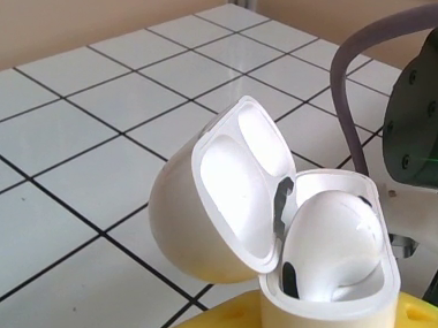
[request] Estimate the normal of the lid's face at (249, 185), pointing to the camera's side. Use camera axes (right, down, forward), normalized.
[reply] [0.80, -0.47, -0.38]
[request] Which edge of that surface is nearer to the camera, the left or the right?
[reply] left
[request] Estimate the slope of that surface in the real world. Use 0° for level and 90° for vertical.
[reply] 52 degrees
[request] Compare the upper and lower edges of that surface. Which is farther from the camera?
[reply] upper
